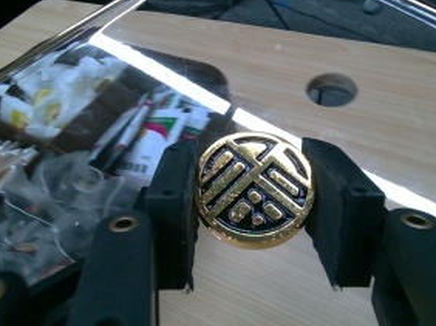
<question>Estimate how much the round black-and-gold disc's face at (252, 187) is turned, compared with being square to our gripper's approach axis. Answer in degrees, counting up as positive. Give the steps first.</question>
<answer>Normal (right, down, forward): x=-0.12, y=-0.37, z=-0.92
Fingers: x=0.00, y=-0.37, z=0.93
Result: 44</answer>
